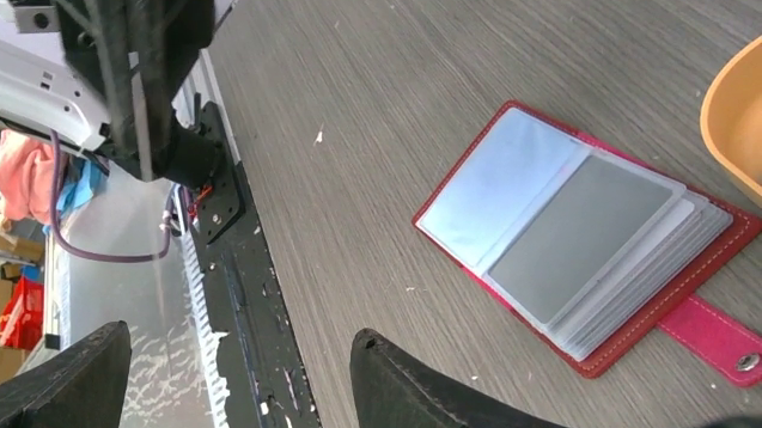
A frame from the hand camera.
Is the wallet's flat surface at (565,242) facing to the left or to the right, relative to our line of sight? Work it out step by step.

Normal (right, down, forward): (-0.64, -0.37, -0.67)
Result: to the left

